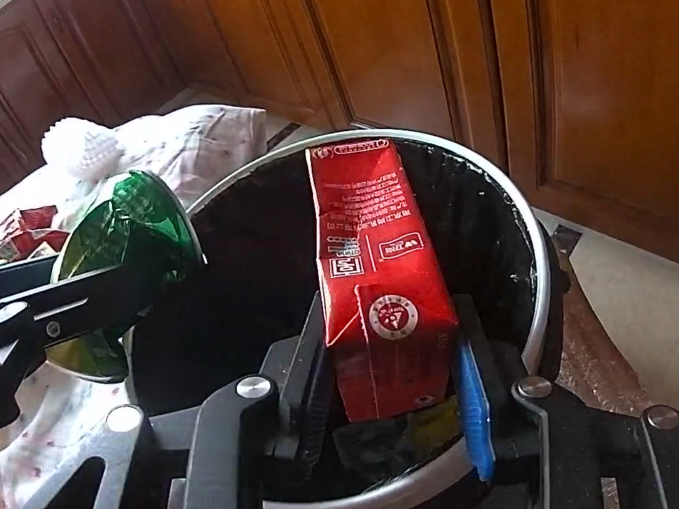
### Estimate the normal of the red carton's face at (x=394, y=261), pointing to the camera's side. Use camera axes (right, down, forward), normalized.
x=-0.11, y=-0.66, z=-0.74

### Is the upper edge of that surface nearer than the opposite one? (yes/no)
no

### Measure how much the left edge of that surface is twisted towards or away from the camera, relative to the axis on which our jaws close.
away by 2 degrees

